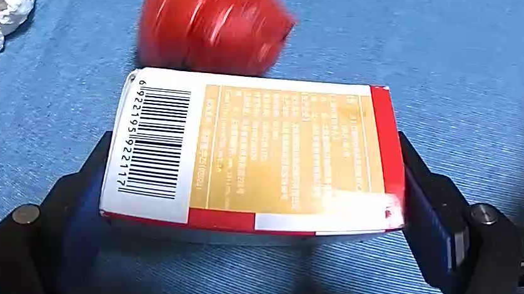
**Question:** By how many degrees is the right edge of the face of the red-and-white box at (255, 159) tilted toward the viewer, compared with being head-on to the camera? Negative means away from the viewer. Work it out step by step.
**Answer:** Normal (right, down, forward): [0.05, -0.36, -0.93]
Result: -2

